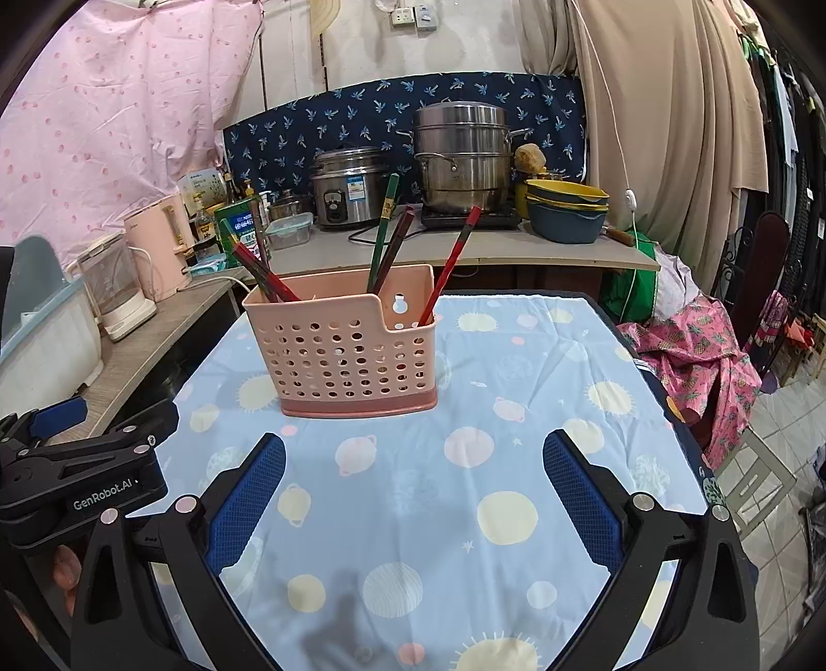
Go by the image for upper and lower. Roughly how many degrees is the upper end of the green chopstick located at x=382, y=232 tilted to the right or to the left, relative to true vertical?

Right by 18°

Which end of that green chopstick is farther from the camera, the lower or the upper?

Lower

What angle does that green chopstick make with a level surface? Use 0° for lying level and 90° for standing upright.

71°

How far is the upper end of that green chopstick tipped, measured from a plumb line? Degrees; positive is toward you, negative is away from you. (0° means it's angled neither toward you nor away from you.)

-4

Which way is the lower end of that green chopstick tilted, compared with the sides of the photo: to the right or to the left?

Left

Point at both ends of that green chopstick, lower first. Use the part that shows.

x=369, y=292 and x=396, y=173

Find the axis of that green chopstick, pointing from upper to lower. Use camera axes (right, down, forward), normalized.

(-0.23, 0.85, 0.48)

